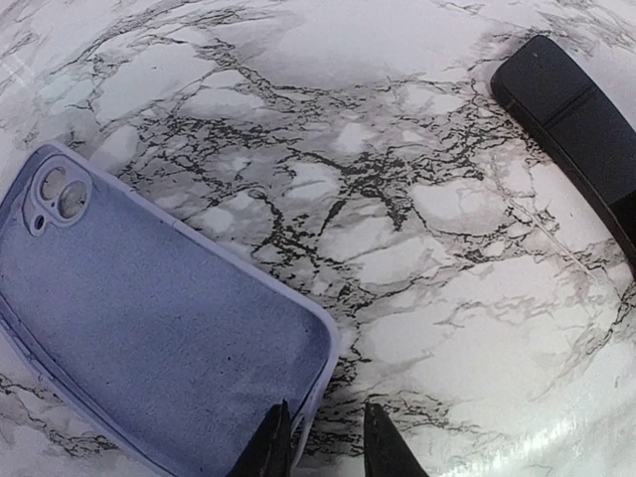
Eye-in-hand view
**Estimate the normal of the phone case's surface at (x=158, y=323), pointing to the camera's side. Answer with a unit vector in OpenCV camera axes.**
x=0.06, y=-0.24, z=-0.97

